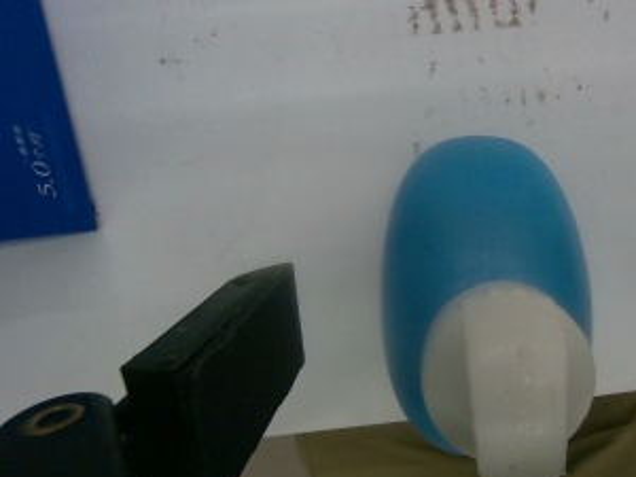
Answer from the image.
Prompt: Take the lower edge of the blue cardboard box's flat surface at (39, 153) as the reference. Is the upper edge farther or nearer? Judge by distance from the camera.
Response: farther

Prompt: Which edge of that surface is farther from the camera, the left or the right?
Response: right

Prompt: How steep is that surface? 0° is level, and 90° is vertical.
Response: 89°

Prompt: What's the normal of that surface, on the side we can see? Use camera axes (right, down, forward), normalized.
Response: [0.96, -0.15, -0.25]

